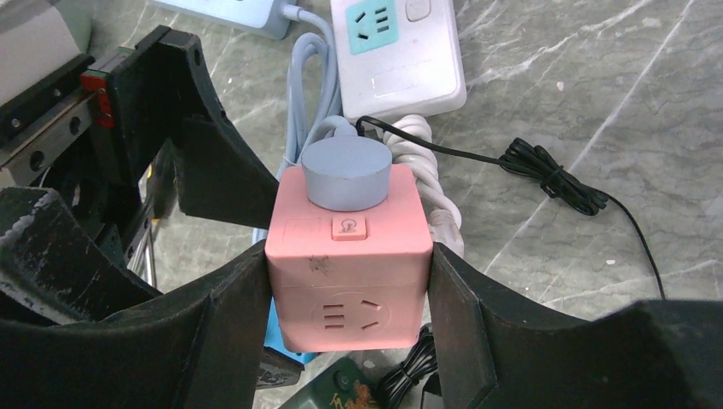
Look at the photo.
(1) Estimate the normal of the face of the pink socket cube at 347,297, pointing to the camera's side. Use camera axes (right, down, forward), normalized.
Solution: (0.02, 0.52, -0.85)
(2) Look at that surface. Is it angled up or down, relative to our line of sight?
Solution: Down.
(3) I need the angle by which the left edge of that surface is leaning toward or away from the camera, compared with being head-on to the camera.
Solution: 0°.
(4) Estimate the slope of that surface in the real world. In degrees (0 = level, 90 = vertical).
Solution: 40°.
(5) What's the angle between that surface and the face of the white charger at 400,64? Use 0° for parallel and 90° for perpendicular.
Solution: 42°.
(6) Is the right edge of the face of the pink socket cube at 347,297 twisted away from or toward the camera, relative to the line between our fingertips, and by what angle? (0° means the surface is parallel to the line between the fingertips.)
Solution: Away by 3°.
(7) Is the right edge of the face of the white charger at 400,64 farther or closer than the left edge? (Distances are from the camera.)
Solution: Closer.
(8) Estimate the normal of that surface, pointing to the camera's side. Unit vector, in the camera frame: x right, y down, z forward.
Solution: (-0.42, -0.03, -0.91)
